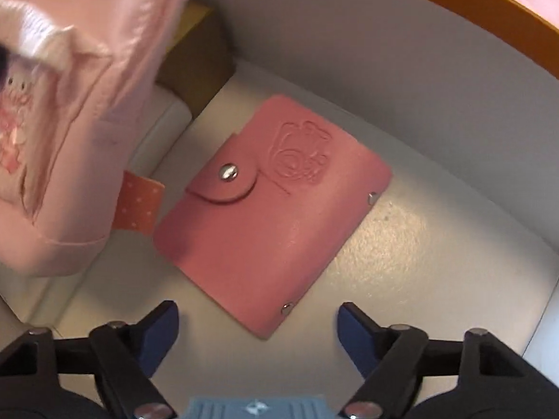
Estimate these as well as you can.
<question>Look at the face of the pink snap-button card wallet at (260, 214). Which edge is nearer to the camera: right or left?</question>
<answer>the right edge</answer>
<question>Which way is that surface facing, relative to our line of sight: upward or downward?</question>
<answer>upward</answer>
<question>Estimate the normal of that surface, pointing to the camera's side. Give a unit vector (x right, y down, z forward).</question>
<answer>x=-0.19, y=-0.23, z=-0.95</answer>
